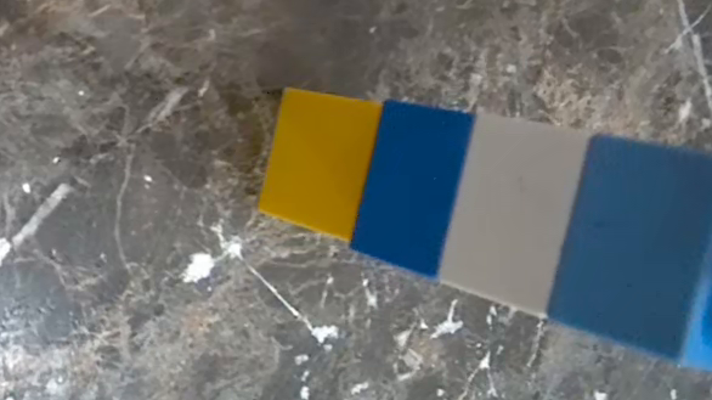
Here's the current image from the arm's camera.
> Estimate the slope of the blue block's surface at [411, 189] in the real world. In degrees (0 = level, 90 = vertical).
88 degrees.
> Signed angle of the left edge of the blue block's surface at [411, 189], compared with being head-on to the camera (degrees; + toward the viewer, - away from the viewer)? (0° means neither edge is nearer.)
-34
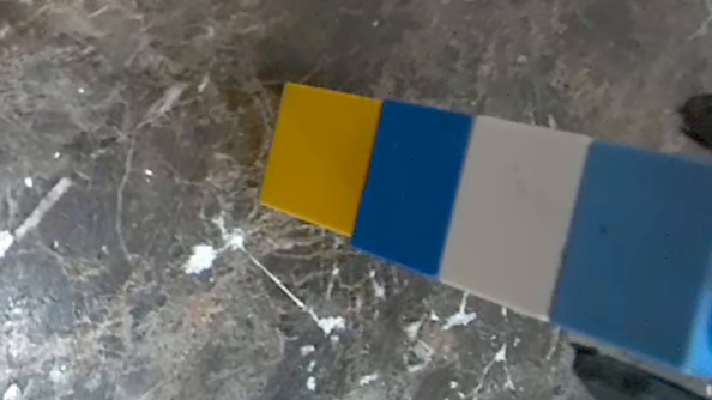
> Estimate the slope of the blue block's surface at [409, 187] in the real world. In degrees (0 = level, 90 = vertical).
84 degrees.
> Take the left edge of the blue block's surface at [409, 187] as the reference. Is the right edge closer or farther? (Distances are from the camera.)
Closer.
